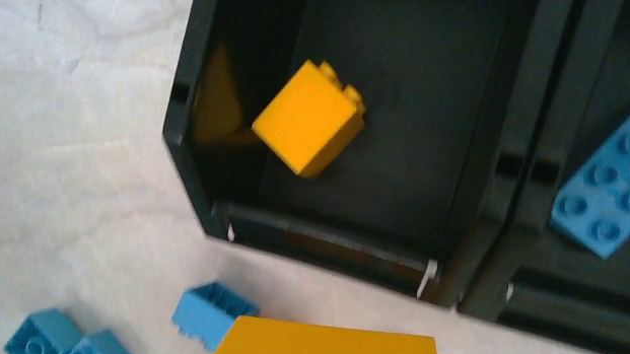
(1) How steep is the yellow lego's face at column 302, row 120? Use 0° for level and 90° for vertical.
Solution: 6 deg
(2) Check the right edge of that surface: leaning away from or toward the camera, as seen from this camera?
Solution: toward the camera
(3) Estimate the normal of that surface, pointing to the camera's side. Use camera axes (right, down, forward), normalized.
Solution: [-0.14, -0.07, -0.99]
